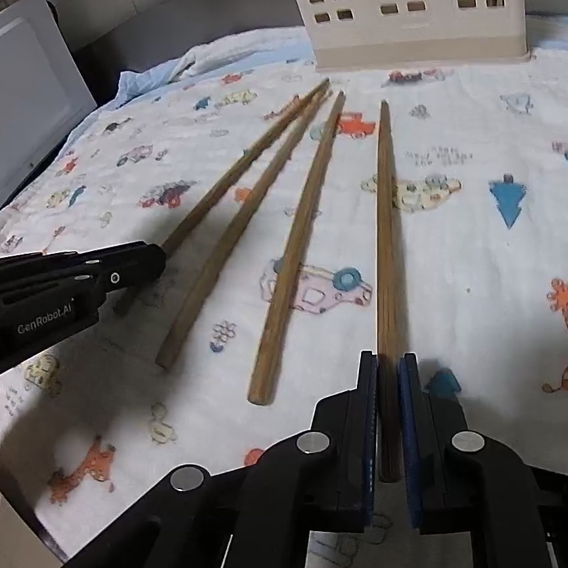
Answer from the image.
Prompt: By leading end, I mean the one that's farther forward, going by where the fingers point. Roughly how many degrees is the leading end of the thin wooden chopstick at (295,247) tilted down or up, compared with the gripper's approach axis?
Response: 35 degrees up

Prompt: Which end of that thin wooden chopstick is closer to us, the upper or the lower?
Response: lower

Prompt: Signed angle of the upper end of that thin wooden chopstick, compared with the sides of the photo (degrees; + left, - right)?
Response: -15

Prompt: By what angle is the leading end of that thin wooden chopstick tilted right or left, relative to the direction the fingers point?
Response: 4 degrees right

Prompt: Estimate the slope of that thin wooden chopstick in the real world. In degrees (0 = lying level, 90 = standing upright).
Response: 0 degrees

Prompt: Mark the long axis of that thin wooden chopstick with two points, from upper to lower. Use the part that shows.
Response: (342,92) and (258,404)

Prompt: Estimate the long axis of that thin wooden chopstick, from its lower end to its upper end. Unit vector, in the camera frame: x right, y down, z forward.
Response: [0.21, -0.79, 0.58]

